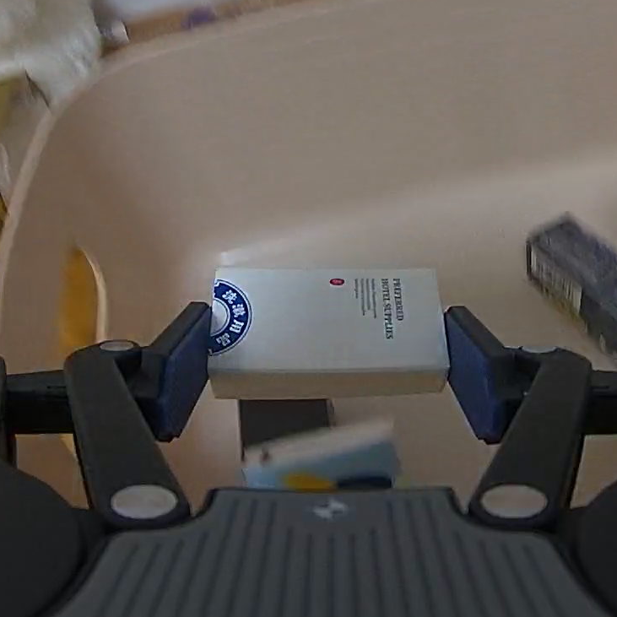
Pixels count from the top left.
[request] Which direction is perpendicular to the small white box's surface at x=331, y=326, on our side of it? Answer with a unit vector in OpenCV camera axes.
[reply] (-0.04, -0.47, -0.88)
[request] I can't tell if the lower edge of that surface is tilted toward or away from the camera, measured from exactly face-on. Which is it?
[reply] toward
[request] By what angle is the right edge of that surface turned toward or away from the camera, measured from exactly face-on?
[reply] 1 deg toward
